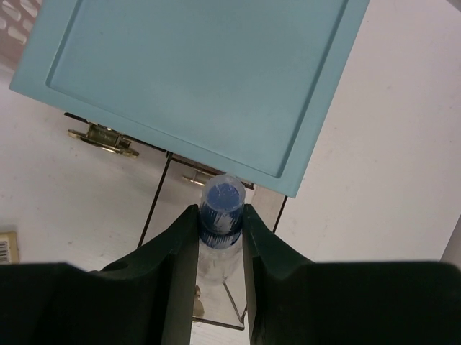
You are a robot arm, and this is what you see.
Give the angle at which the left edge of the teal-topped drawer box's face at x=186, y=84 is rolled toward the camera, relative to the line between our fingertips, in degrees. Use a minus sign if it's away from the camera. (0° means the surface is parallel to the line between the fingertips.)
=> 14
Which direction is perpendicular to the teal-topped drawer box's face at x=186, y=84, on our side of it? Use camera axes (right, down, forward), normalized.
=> x=0.22, y=0.07, z=-0.97
